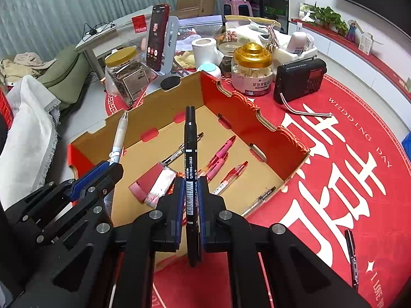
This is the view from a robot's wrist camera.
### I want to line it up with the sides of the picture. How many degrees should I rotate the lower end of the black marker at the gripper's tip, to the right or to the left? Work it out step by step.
Ends: lower (194, 266); upper (189, 106)
Result: Turn it 2 degrees to the left.

